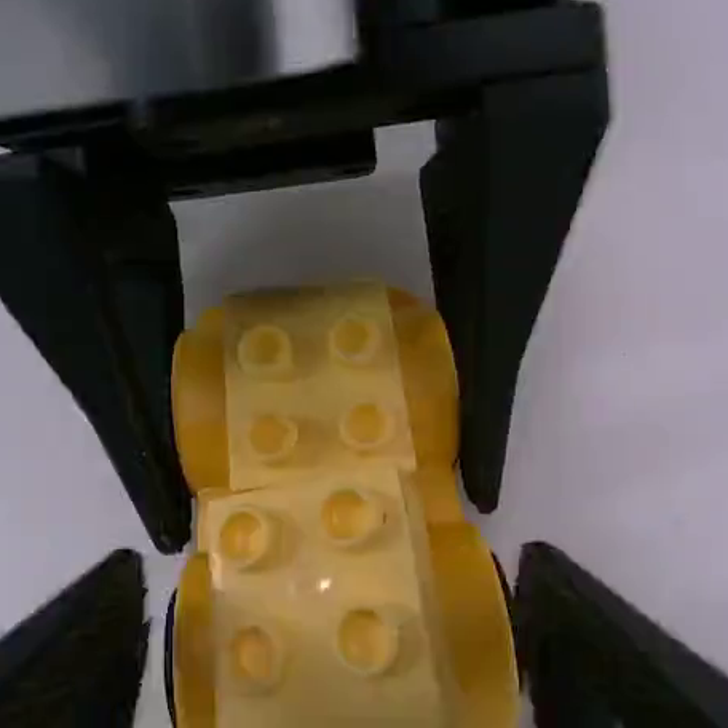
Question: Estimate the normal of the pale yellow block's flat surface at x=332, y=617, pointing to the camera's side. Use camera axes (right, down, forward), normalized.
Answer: (-0.11, -0.24, -0.96)

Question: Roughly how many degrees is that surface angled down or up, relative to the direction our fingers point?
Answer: up by 41 deg

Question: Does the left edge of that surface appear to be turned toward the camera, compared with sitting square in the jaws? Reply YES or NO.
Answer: NO

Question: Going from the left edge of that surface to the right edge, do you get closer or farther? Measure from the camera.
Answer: closer

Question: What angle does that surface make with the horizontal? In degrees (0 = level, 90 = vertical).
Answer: 11 deg

